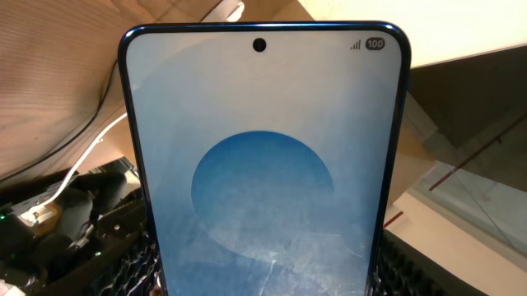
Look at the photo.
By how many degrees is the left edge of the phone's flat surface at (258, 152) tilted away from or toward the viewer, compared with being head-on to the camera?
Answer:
Away by 4 degrees.
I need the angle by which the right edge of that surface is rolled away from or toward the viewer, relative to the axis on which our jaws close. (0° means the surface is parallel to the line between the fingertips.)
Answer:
Toward by 2 degrees.
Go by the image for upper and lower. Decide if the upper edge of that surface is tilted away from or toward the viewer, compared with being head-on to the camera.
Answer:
Toward.
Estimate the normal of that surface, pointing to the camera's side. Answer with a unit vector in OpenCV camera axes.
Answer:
(-0.05, 0.32, -0.94)
